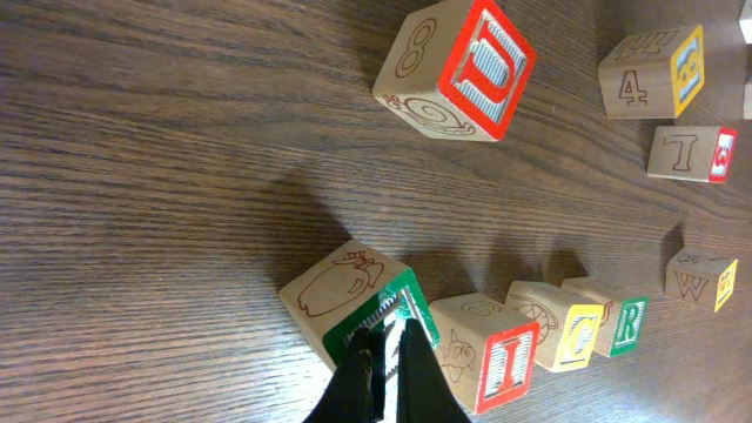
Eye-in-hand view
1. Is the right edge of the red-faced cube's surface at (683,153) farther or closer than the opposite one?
Closer.
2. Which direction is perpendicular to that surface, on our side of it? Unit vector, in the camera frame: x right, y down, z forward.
(-0.84, 0.03, -0.55)
